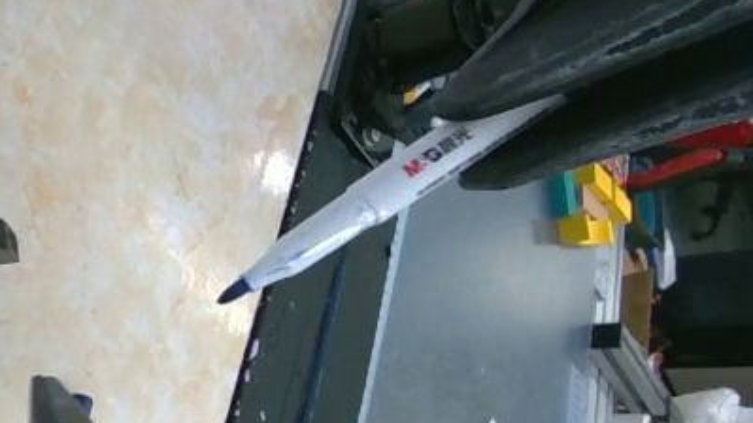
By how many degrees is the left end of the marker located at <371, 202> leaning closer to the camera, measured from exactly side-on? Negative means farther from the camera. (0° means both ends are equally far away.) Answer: 16
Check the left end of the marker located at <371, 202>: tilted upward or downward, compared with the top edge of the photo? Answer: Downward
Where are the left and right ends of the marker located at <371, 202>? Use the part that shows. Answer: <219, 300> and <552, 86>
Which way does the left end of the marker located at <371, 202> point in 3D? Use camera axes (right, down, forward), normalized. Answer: (-0.79, 0.55, -0.27)
